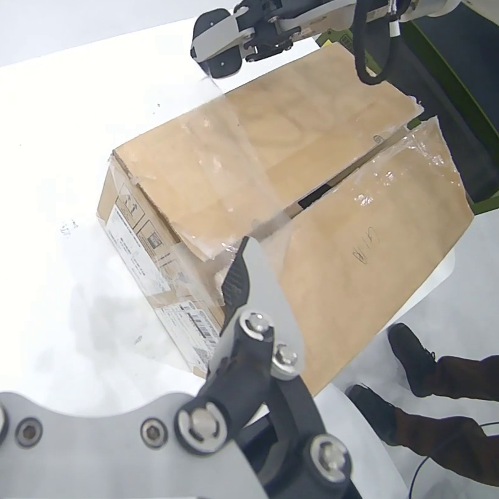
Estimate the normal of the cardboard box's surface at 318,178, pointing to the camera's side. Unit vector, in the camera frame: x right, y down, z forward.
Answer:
[0.54, -0.18, -0.82]
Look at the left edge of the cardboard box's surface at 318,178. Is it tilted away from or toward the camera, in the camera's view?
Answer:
Toward the camera
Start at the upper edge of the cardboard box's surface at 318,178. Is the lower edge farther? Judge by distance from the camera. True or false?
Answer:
False
